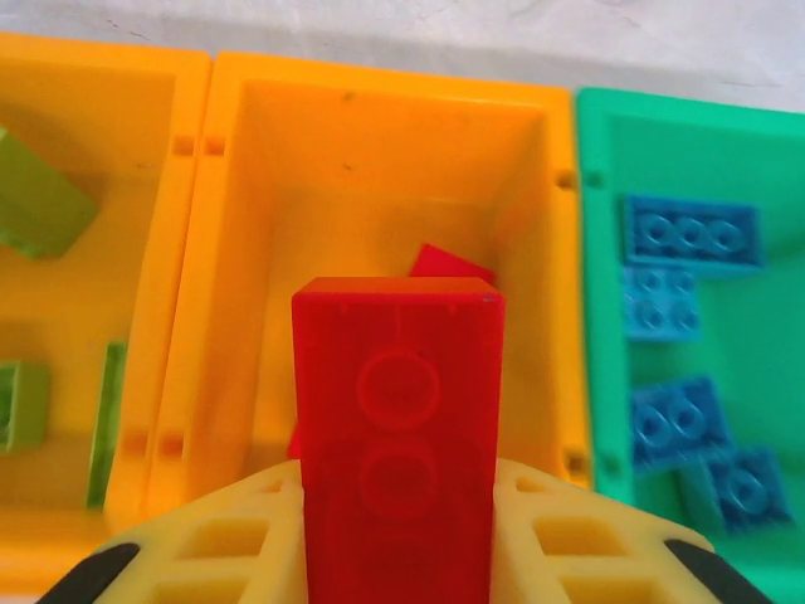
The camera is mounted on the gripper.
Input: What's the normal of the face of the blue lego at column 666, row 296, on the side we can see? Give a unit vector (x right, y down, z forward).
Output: [0.07, -0.17, -0.98]
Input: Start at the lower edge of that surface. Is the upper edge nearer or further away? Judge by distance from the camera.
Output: Further away
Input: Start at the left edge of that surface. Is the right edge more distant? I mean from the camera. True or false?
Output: True
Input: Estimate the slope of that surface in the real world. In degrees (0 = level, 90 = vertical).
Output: 3 degrees
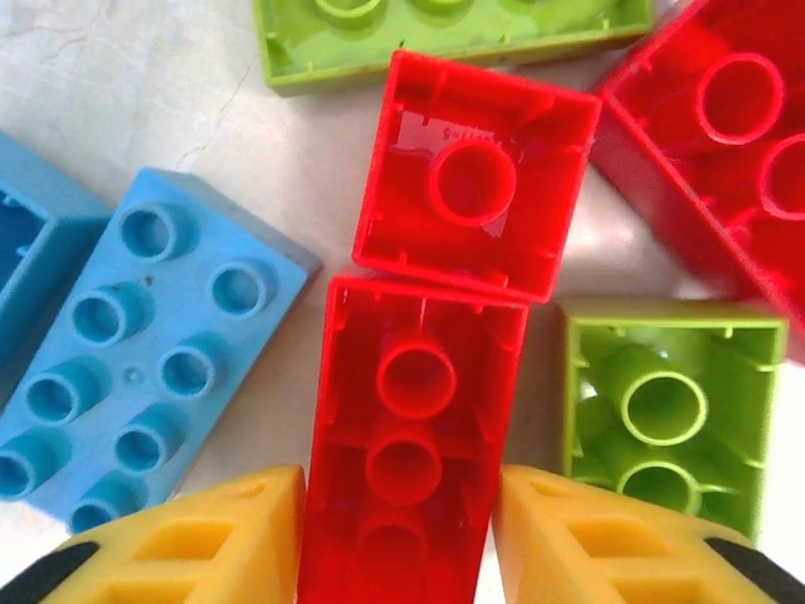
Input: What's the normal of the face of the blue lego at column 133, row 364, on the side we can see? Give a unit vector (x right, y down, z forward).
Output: [0.03, 0.16, -0.99]
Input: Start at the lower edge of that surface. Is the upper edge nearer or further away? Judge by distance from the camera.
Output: Nearer
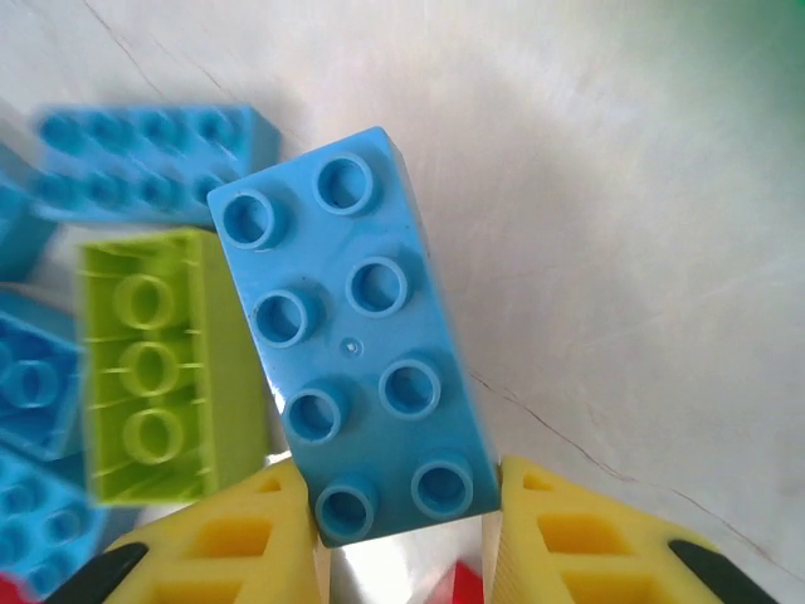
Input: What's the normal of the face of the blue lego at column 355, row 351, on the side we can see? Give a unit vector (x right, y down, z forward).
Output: [-0.13, 0.08, -0.99]
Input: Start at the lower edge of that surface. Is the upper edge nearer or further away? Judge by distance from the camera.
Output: Nearer
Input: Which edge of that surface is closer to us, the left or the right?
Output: The right edge
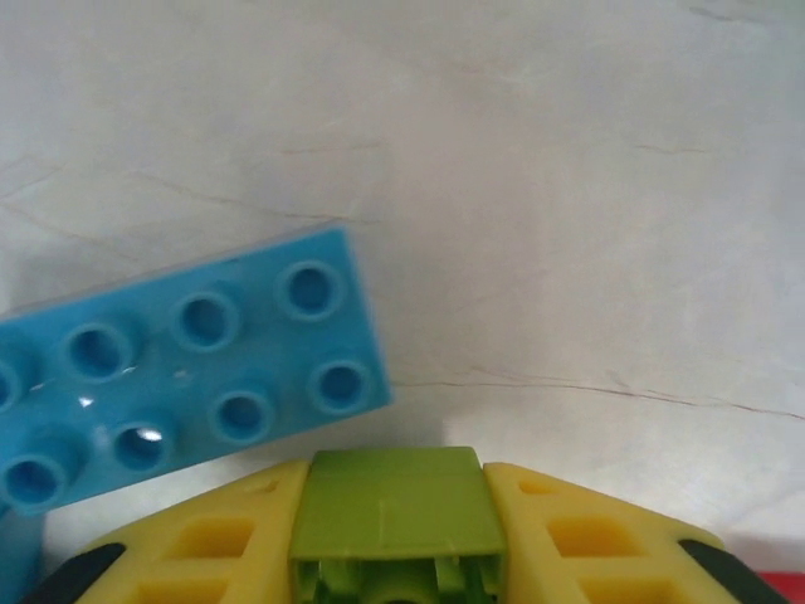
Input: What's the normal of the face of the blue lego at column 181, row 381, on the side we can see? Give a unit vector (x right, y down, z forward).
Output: [0.17, 0.20, -0.96]
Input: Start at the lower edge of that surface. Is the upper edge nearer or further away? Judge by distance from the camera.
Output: Nearer
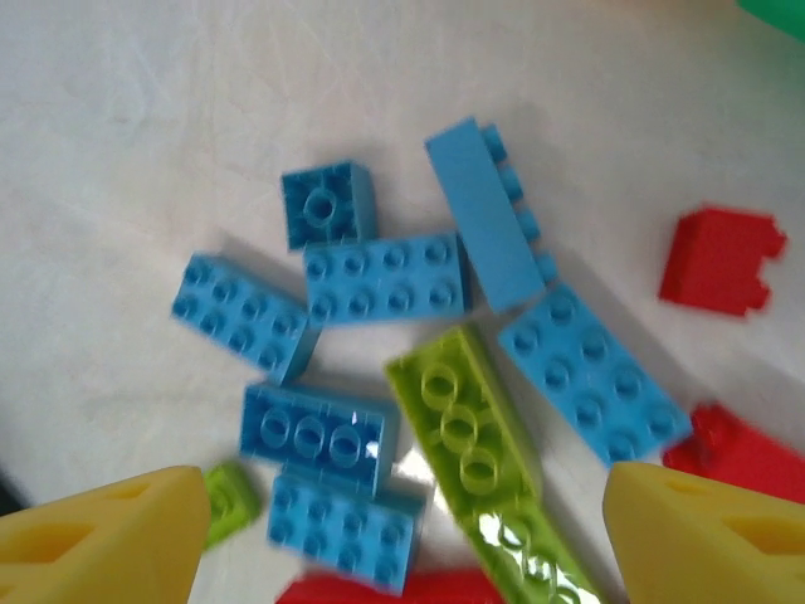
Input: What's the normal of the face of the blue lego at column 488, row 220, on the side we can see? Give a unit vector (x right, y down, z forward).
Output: [-0.31, 0.05, -0.95]
